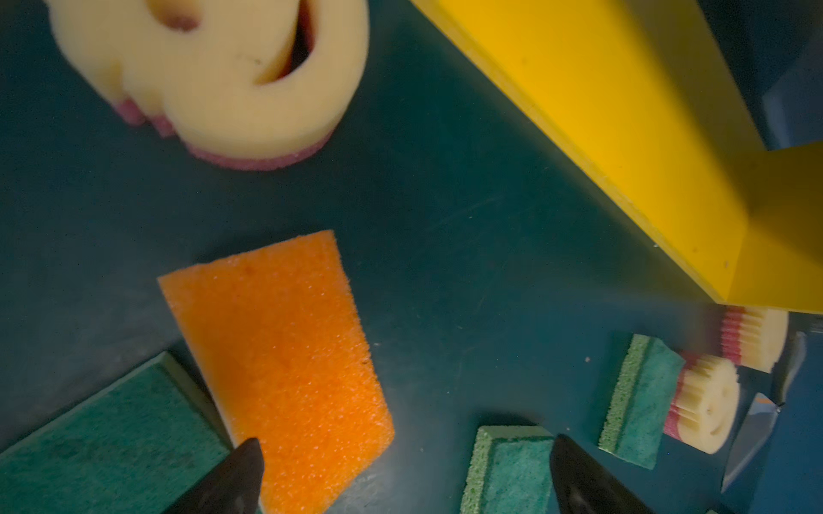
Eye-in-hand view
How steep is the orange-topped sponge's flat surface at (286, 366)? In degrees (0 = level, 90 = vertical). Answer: 3°
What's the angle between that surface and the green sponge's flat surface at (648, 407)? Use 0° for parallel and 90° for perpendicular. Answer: 3°
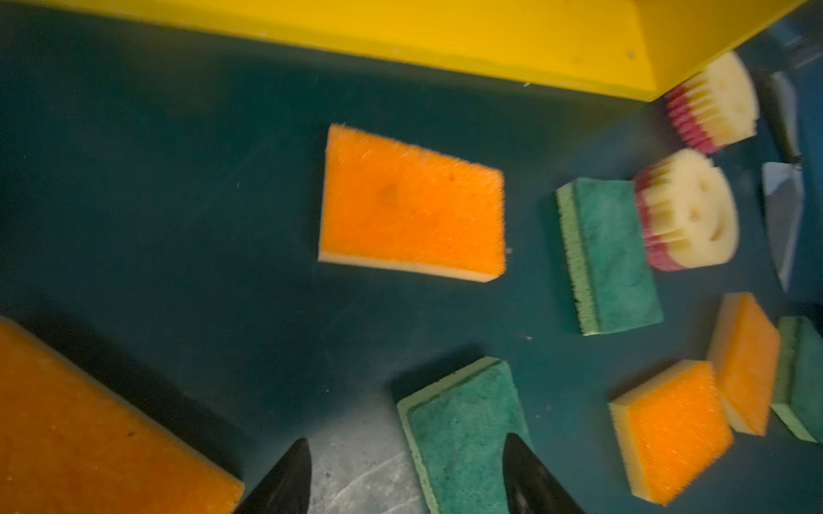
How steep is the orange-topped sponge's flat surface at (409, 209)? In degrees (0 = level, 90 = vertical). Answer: 0°
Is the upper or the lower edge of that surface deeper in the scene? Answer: upper
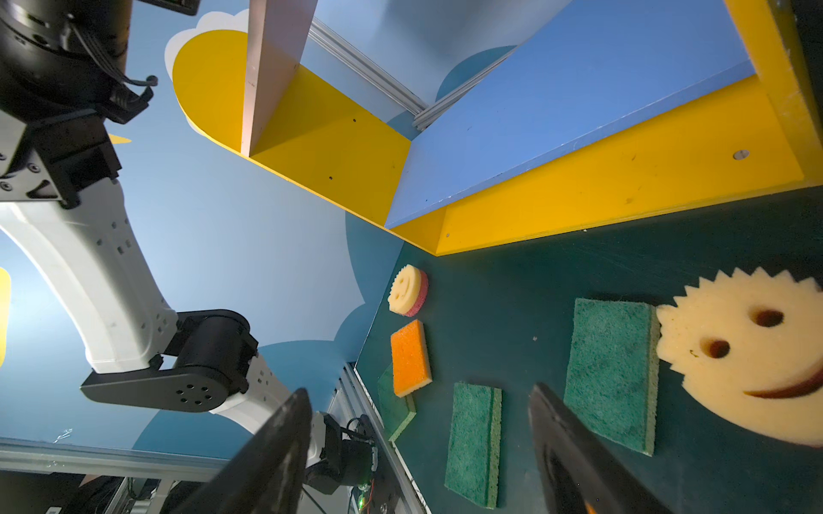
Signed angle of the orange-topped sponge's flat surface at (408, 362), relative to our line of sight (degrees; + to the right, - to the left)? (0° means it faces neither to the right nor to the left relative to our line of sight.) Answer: -45
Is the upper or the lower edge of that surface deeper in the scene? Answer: upper
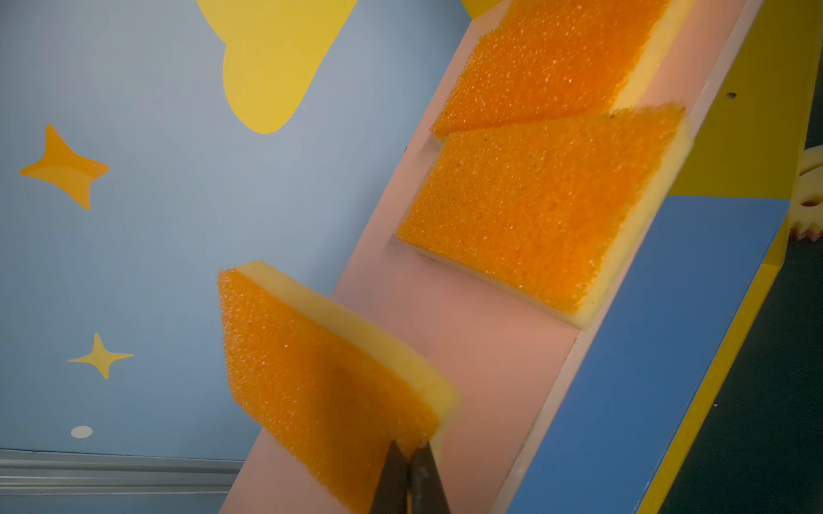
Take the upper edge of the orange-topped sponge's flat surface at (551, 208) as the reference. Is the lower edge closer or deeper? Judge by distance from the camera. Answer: closer
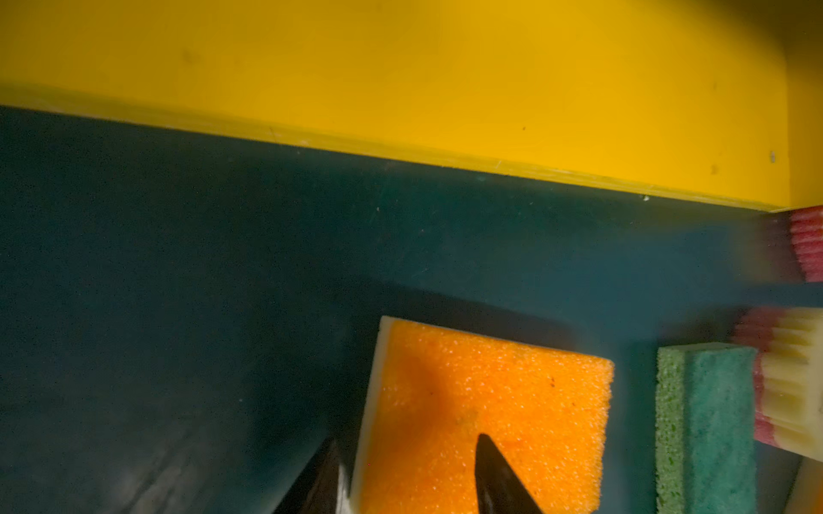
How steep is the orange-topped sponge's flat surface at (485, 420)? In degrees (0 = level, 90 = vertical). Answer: 5°
